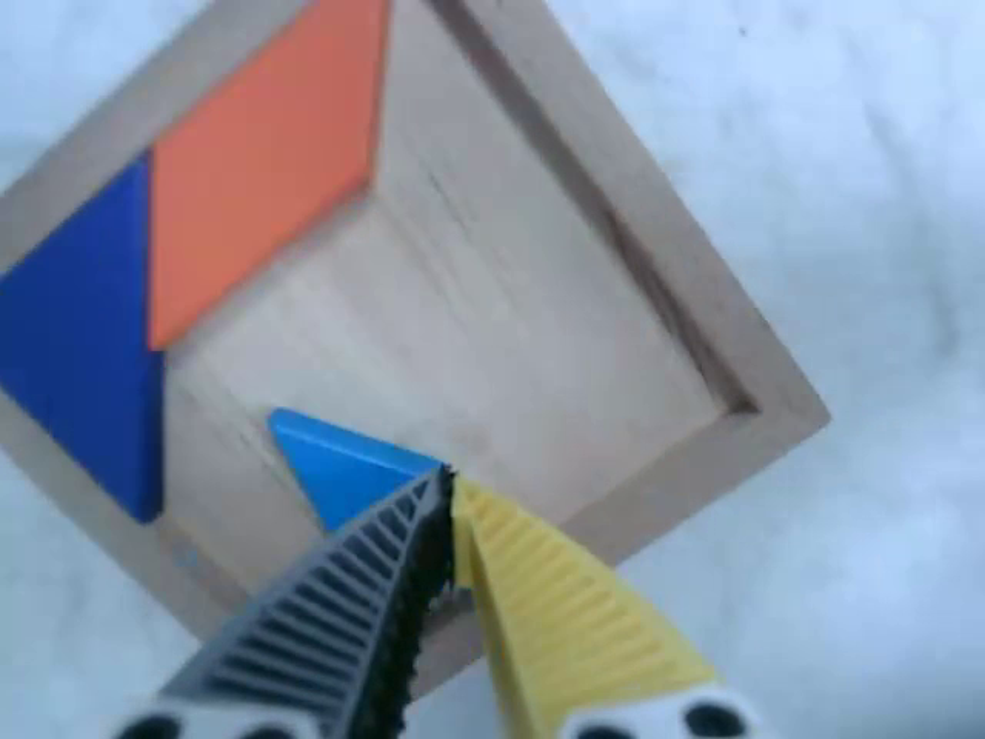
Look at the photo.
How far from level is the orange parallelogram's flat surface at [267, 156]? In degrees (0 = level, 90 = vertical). 0 degrees
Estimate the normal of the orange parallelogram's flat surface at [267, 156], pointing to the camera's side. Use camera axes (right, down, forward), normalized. [0.01, 0.23, -0.97]
